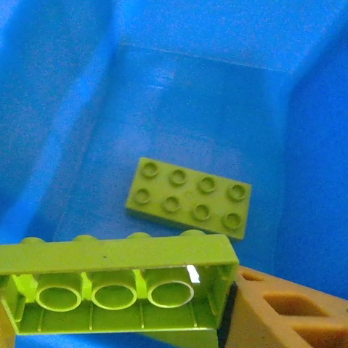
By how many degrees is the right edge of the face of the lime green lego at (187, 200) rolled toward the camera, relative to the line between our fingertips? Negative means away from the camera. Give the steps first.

Normal (right, down, forward): (0.14, -0.35, -0.93)
Line between the fingertips: (0.98, -0.01, 0.20)
Result: 2

